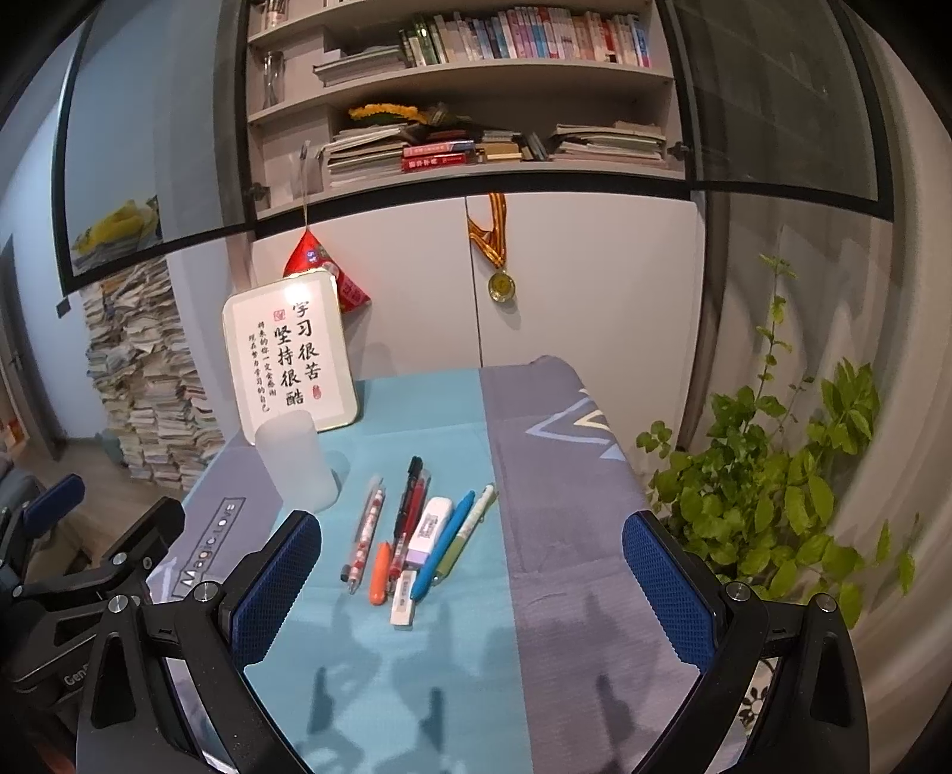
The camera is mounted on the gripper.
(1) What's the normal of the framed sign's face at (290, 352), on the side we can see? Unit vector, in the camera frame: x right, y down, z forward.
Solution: [0.23, -0.01, -0.97]
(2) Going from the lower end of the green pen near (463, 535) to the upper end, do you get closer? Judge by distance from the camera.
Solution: No.
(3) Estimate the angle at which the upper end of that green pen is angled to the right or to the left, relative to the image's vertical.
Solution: To the right by 32 deg.
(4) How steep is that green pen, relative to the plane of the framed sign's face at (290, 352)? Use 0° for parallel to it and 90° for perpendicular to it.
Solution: 42 deg.
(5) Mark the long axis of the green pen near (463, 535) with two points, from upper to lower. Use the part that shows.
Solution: (493, 485) and (433, 583)
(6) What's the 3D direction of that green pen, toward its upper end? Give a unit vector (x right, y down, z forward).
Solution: [0.41, -0.46, 0.79]
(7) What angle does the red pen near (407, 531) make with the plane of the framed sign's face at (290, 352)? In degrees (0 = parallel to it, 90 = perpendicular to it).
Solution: 58 deg.
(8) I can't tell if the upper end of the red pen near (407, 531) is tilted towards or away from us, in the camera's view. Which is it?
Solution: Away from us.
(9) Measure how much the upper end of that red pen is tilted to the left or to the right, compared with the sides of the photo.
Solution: To the right by 17 deg.
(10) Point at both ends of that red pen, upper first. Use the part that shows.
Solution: (426, 471) and (389, 590)
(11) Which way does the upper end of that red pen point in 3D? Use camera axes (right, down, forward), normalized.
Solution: [0.09, -0.43, 0.90]
